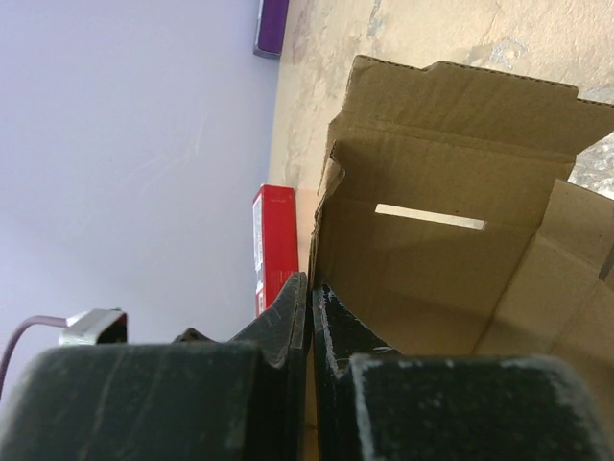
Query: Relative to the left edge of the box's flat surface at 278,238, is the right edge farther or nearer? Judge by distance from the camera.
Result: Farther.
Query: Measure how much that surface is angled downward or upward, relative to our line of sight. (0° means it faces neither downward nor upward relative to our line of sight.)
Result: 22 degrees up.
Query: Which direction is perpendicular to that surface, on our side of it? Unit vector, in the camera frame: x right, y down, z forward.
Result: x=0.27, y=-0.39, z=-0.88
